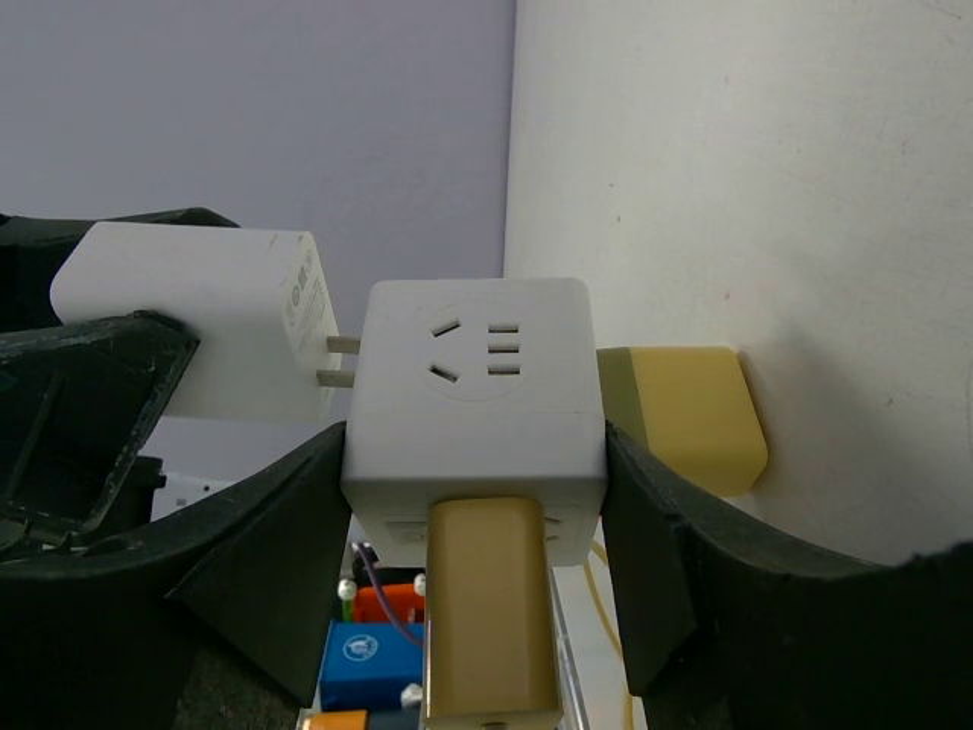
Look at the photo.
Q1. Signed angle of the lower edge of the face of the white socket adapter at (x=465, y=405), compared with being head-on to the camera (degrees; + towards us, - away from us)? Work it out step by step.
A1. Normal (right, down, forward): (0.00, -0.57, -0.82)
Result: 31

